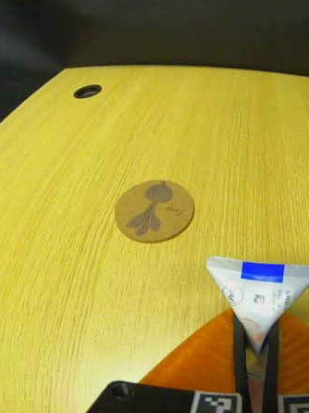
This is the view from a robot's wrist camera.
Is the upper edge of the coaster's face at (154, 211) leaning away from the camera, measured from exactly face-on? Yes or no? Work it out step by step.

Normal (right, down, forward): [-0.14, -0.62, -0.77]
Result: yes

